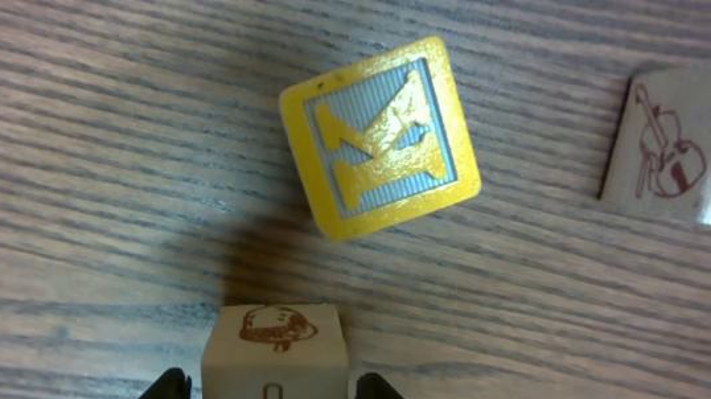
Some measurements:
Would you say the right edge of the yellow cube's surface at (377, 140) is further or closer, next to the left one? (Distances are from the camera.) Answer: further
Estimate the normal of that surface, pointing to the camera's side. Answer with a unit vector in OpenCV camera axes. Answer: x=0.16, y=0.14, z=-0.98
